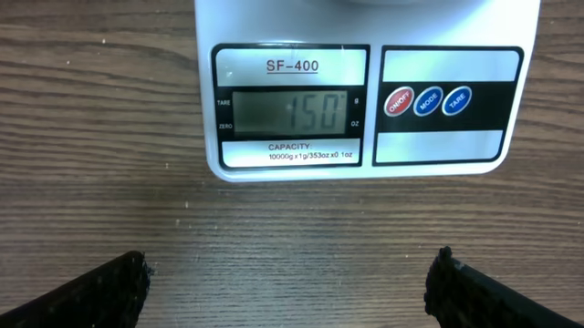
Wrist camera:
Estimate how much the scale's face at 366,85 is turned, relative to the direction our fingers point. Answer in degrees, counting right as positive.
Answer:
5
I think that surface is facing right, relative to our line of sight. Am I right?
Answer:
yes
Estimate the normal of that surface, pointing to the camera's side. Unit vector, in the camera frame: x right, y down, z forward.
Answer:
x=0.09, y=0.29, z=-0.95
